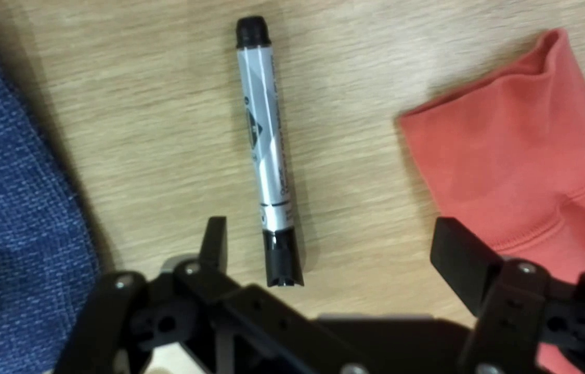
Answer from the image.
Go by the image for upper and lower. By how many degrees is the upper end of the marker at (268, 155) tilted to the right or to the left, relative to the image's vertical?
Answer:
7° to the left
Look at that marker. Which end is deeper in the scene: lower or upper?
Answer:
the lower end
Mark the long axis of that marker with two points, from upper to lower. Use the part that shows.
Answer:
(250, 16) and (285, 286)
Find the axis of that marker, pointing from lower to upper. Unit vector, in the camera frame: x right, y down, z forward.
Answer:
(-0.11, -0.95, -0.30)
